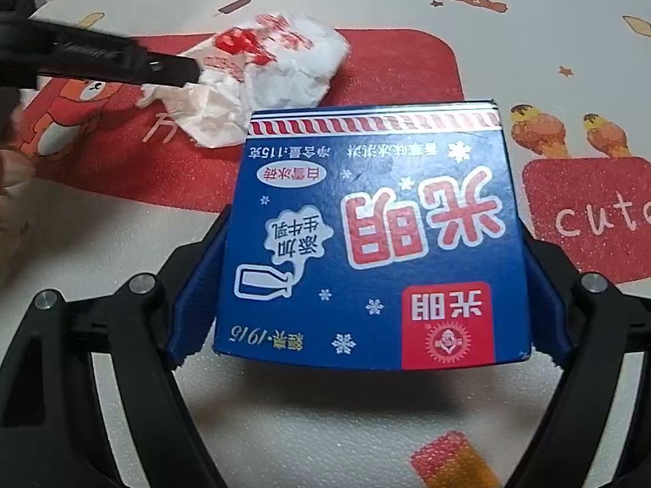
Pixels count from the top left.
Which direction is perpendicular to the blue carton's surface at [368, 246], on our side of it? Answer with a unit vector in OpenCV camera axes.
x=-0.21, y=-0.29, z=-0.93
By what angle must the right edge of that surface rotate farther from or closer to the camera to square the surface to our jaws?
Turn it 6 degrees farther from the camera
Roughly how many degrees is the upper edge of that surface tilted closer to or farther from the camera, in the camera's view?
16 degrees farther from the camera
